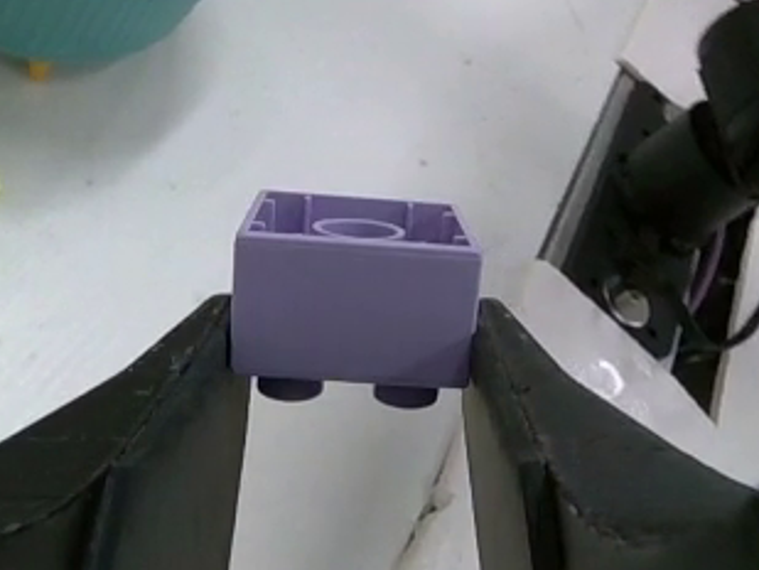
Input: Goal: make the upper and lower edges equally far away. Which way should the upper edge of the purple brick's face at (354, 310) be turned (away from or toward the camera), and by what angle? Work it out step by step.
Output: Normal (right, down, forward): x=0.01, y=0.23, z=-0.97
Result: Turn it away from the camera by 15 degrees.
